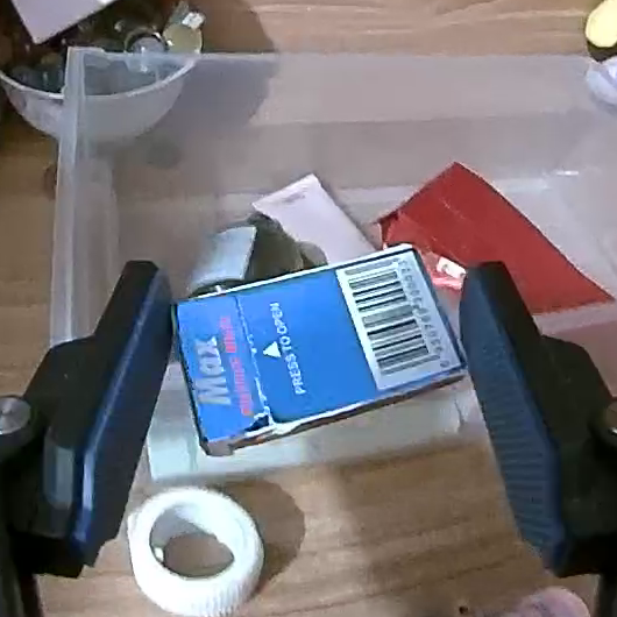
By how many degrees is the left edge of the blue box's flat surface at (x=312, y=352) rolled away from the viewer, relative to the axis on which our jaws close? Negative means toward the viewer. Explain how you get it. Normal (right, down, forward): x=0.04, y=-0.41, z=-0.91
Line between the fingertips: x=1.00, y=0.00, z=0.00
Result: -2
